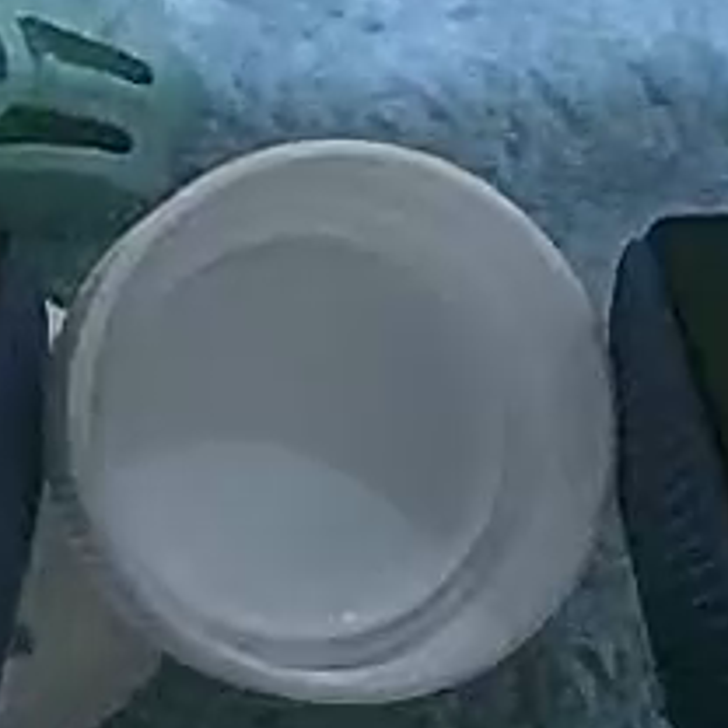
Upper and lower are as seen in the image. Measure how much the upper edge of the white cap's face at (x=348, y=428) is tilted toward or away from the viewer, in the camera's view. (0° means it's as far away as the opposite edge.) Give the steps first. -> Normal (right, down, forward): (0.13, -0.11, -0.99)
Result: Away from the viewer by 4 deg.
